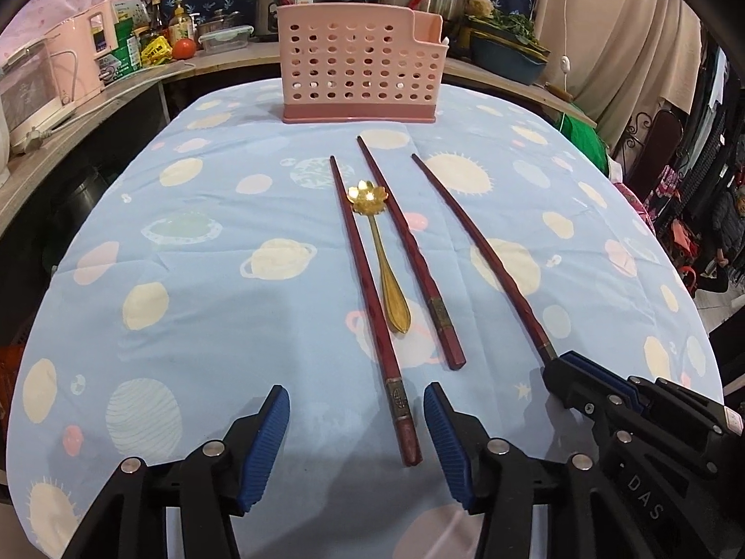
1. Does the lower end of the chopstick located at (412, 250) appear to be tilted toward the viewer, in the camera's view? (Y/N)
Y
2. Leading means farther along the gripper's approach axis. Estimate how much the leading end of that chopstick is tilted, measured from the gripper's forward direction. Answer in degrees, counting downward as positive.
-42
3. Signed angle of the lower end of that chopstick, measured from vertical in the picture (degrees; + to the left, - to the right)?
-23
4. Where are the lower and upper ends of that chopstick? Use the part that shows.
(458, 369) and (358, 136)
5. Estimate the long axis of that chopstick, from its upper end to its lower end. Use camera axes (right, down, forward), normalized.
[0.22, 0.77, -0.59]
